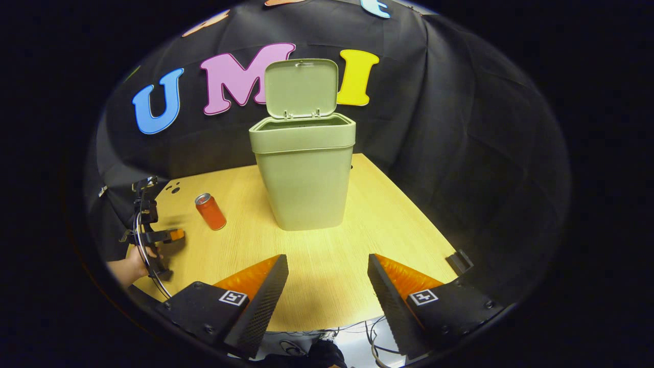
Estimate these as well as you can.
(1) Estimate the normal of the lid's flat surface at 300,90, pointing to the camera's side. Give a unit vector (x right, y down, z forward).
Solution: x=0.20, y=0.58, z=-0.79
